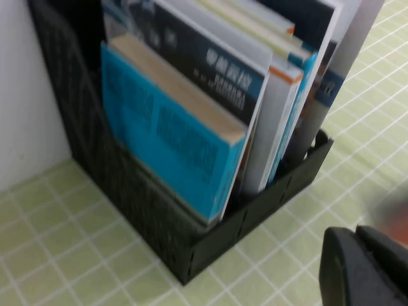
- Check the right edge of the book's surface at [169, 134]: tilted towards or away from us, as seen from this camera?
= Towards us.
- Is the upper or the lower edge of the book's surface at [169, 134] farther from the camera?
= The lower edge.
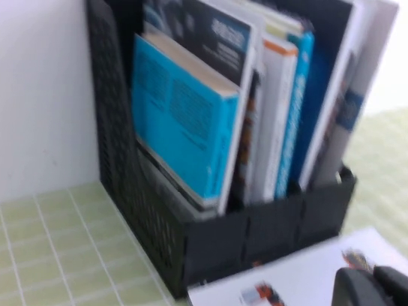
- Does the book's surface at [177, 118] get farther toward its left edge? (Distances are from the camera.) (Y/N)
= Y
